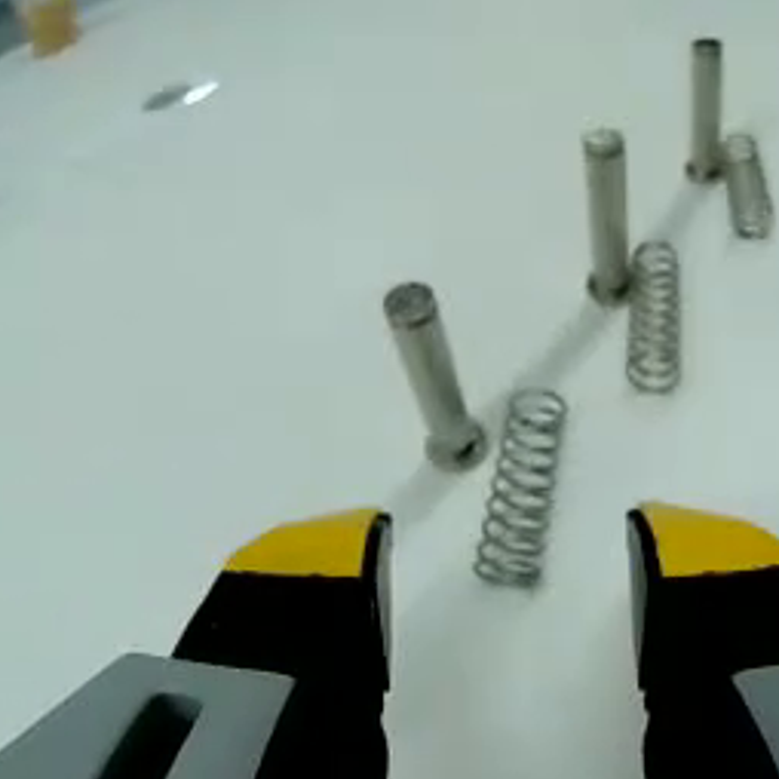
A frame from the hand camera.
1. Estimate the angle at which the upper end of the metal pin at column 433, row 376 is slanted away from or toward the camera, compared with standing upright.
0°
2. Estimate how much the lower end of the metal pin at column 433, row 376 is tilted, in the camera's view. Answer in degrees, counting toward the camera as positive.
-51
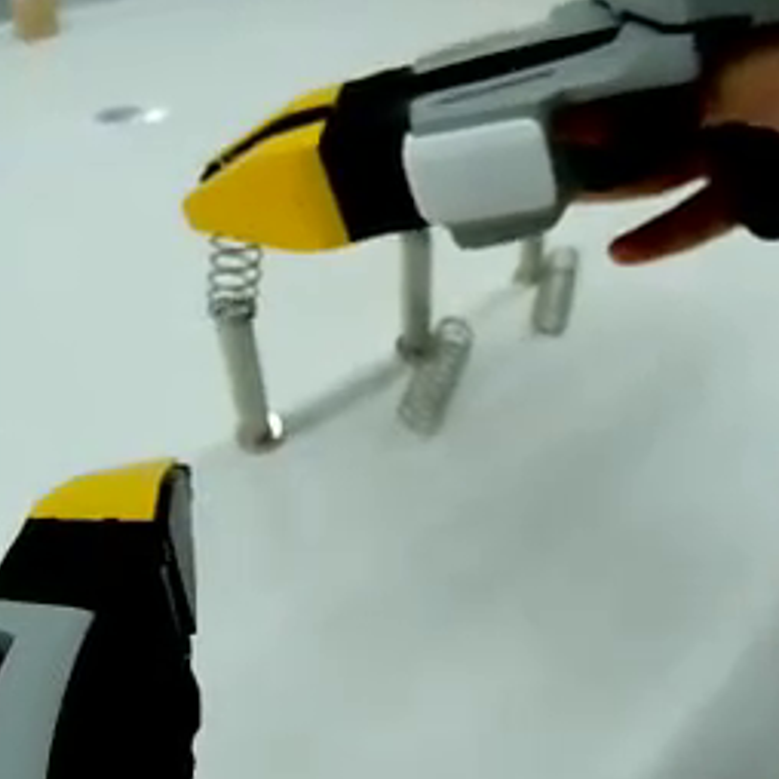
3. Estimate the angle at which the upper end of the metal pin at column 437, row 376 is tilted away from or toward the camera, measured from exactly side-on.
Away from the camera by 45°
